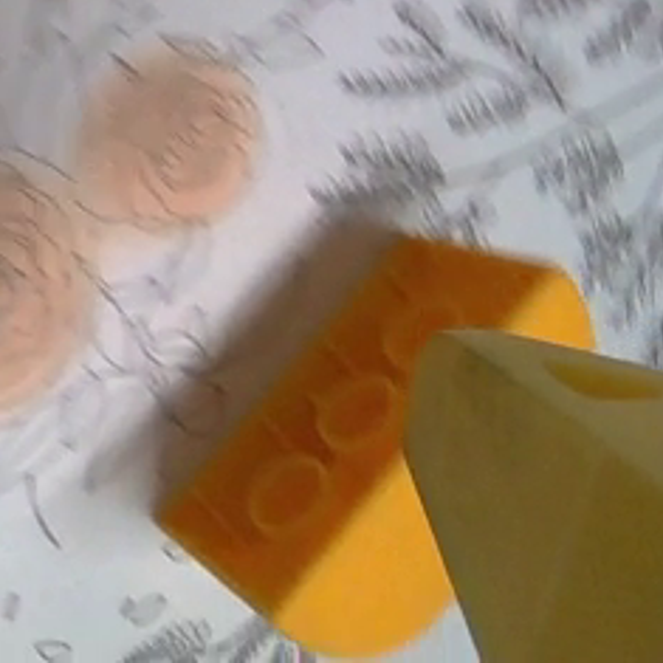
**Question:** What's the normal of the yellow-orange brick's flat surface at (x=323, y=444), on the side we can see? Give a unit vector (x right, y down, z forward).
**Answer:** x=-0.49, y=-0.62, z=-0.61

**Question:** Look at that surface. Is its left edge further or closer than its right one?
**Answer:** further

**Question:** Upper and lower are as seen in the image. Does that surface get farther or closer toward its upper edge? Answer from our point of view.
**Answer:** farther

